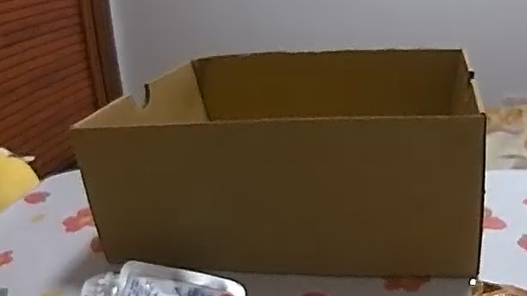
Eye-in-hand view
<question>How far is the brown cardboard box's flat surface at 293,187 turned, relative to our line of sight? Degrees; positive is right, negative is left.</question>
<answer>-15</answer>
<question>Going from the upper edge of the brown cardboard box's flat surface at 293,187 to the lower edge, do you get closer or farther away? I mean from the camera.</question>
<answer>farther away</answer>
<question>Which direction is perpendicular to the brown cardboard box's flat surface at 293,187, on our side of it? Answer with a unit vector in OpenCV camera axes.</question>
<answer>x=-0.28, y=0.40, z=-0.87</answer>
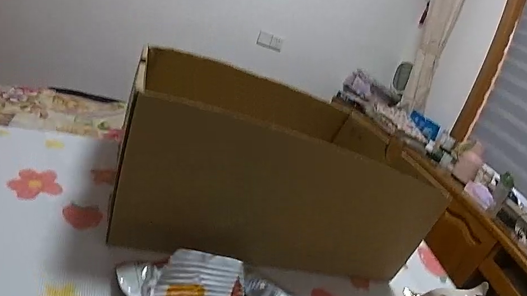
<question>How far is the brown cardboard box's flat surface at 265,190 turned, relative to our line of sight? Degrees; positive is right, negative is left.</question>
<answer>18</answer>
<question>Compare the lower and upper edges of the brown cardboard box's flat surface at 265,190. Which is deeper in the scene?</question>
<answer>the lower edge</answer>
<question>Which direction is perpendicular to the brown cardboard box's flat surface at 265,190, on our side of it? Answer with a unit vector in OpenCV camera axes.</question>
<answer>x=0.26, y=0.46, z=-0.85</answer>
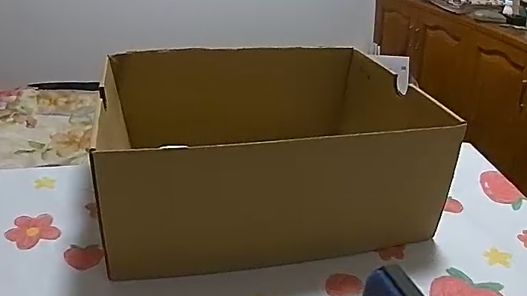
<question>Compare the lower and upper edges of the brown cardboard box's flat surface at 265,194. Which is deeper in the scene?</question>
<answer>the lower edge</answer>
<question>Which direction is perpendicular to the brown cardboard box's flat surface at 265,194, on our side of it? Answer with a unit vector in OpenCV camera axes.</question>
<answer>x=0.26, y=0.50, z=-0.82</answer>
